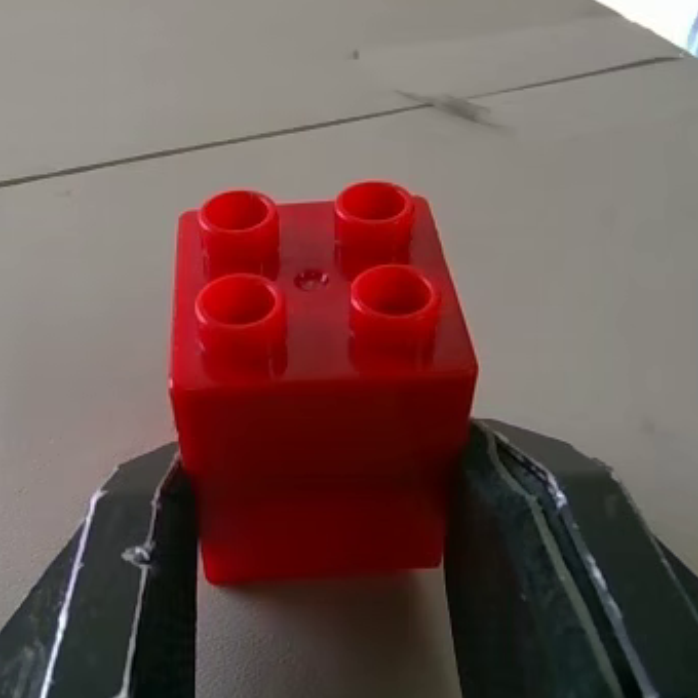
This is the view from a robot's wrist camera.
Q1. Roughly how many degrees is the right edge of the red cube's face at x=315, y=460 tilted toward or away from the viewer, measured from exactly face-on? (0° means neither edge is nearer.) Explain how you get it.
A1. Normal (right, down, forward): [0.12, 0.64, -0.76]
Result: Away by 8°.

